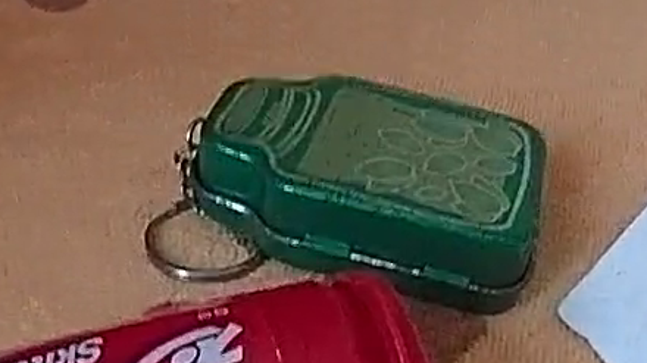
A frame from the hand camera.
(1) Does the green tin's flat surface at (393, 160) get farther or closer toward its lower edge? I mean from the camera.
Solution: closer
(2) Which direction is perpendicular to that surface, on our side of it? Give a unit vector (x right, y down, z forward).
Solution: [0.10, -0.77, -0.63]
